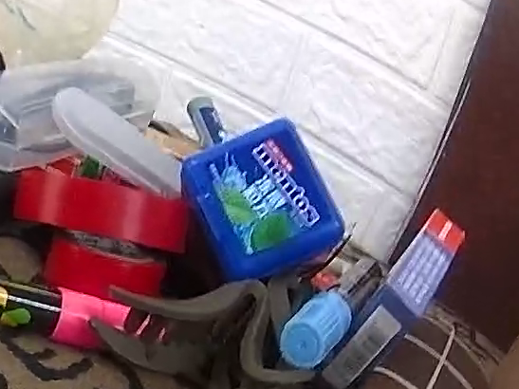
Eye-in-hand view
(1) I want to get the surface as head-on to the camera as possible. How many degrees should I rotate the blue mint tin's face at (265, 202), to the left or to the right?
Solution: turn it 8° to the left
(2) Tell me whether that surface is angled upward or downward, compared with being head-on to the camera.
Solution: upward
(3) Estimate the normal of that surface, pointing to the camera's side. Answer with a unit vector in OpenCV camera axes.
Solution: (0.12, -0.34, -0.93)
